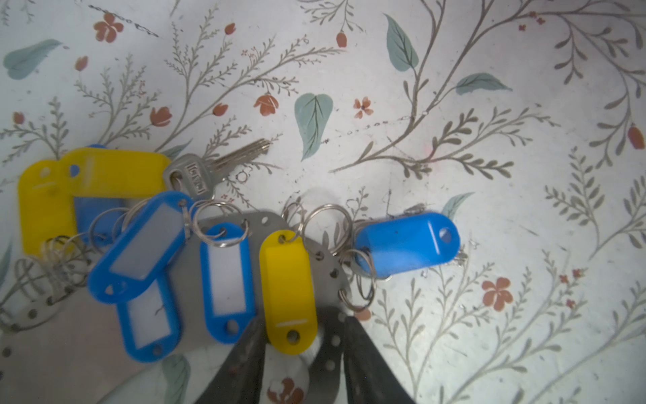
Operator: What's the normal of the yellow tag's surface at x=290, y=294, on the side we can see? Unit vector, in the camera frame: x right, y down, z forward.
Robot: [0.09, -0.12, -0.99]
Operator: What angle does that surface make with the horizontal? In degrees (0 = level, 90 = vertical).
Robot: 2 degrees
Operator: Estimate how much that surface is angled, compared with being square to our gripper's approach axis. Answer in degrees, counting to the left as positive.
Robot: 0
